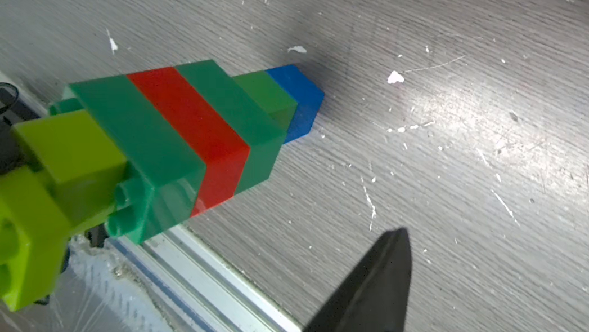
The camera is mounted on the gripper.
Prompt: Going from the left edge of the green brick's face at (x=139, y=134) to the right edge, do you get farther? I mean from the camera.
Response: Yep

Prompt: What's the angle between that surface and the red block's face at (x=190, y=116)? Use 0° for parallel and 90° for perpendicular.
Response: 1 degree

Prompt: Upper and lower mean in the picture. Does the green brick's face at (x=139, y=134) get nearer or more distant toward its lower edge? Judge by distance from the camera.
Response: Nearer

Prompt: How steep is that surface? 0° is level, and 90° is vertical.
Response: 90 degrees

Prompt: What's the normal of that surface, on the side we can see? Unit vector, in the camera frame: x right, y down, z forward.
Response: [0.30, -0.60, -0.74]

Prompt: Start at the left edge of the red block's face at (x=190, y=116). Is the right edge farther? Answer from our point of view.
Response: Yep

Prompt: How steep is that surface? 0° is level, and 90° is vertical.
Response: 89 degrees

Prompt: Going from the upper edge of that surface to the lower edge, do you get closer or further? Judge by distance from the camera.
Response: Closer

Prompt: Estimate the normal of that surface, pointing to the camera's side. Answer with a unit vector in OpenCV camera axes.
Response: [0.28, -0.59, -0.76]

